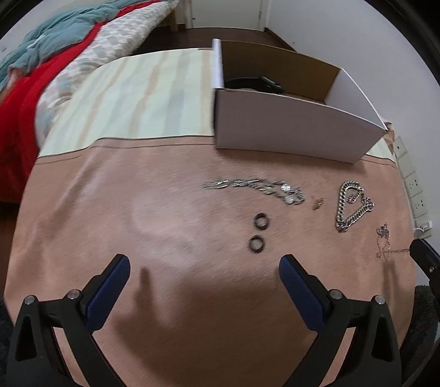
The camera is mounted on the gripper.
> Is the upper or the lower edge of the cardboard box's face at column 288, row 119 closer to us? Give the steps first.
Normal (right, down, forward): x=0.01, y=0.93, z=-0.38
Result: Upper.
